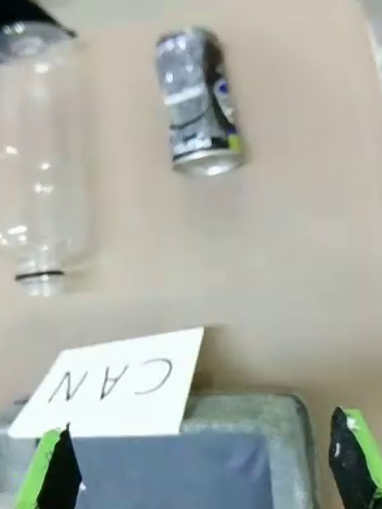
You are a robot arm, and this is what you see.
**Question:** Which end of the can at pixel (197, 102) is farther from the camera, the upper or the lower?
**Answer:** upper

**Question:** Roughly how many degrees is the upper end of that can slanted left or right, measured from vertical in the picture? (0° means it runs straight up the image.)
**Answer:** 11 degrees left

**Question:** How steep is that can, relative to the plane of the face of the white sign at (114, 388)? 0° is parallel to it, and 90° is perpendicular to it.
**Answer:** 61 degrees

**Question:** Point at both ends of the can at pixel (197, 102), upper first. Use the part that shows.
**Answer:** (182, 29) and (211, 175)

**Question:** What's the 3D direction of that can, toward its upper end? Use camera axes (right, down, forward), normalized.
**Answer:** x=-0.17, y=-0.98, z=0.14

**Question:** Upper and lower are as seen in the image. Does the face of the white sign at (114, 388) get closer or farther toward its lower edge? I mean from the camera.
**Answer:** closer

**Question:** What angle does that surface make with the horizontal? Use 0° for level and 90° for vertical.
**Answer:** 62 degrees

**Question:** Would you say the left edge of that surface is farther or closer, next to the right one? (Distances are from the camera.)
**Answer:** farther

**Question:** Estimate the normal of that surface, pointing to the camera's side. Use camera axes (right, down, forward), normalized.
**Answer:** x=-0.30, y=-0.90, z=-0.33

